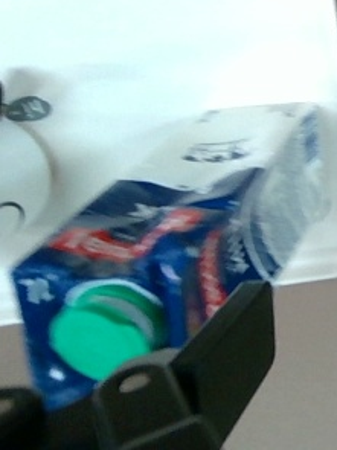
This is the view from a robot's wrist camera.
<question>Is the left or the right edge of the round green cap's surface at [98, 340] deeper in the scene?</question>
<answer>The left edge.</answer>
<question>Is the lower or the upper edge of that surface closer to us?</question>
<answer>The upper edge.</answer>
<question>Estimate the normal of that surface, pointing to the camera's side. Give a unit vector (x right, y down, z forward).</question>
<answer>(-0.47, 0.47, -0.75)</answer>
